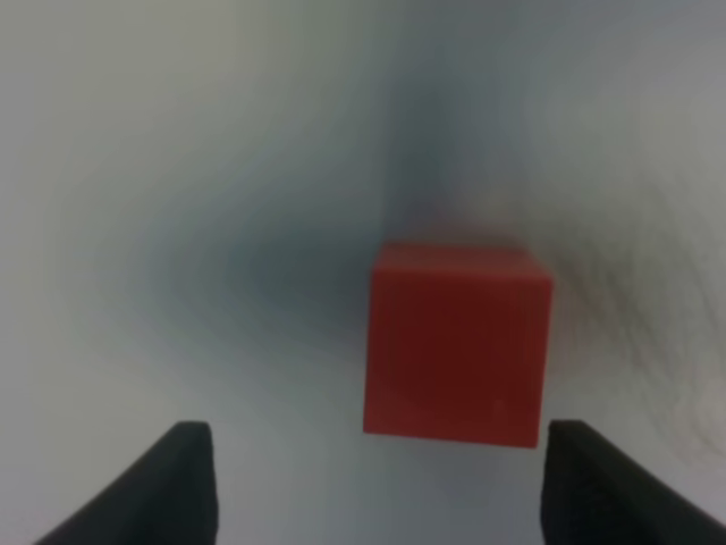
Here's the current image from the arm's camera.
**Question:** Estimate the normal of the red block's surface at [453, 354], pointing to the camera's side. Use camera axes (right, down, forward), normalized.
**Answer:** x=-0.10, y=0.14, z=-0.98

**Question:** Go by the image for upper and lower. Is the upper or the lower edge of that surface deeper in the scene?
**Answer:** The lower edge.

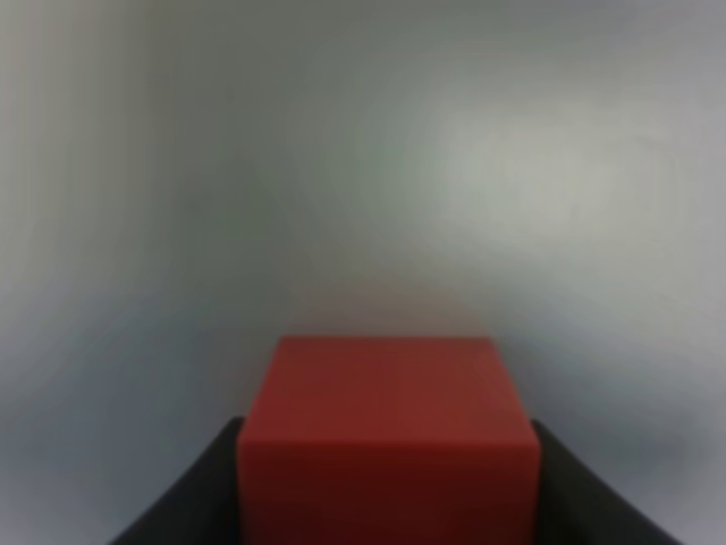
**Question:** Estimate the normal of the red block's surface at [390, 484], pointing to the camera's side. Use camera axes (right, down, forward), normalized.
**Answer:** x=0.01, y=0.19, z=-0.98

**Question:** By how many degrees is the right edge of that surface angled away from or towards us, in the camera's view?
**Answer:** 3 deg away from us.

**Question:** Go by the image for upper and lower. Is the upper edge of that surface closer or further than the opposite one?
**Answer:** Closer.

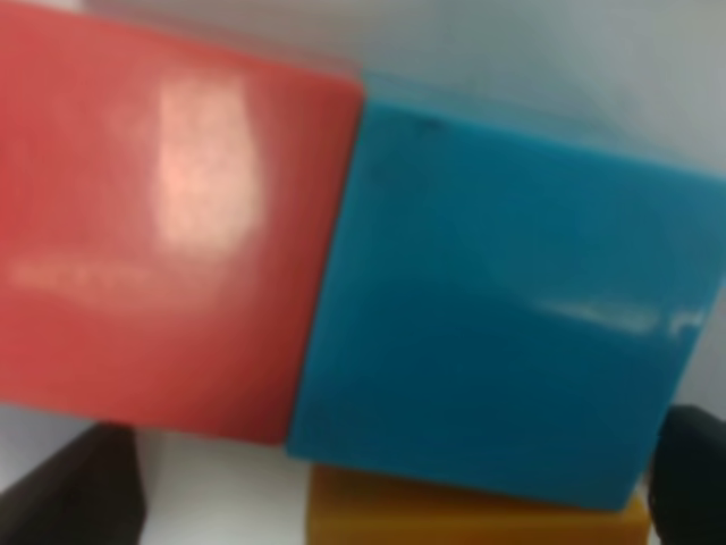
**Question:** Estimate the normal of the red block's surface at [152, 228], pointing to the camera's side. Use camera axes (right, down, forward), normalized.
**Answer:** x=0.03, y=0.31, z=-0.95

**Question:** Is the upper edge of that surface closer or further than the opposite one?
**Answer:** Closer.

